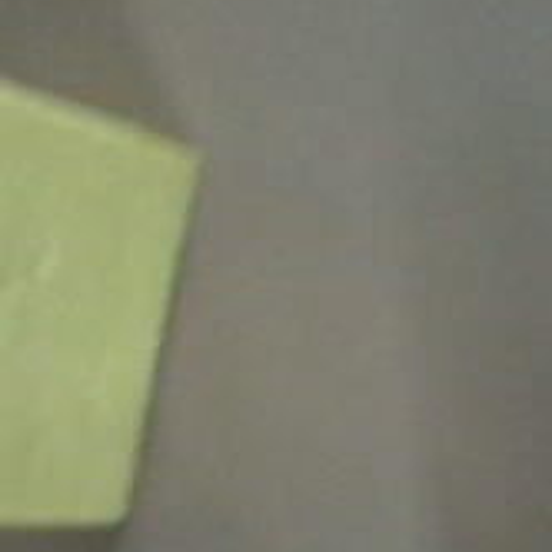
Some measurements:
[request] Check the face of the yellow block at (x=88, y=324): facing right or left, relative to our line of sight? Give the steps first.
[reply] Normal (right, down, forward): x=0.77, y=0.24, z=-0.59
Result: right
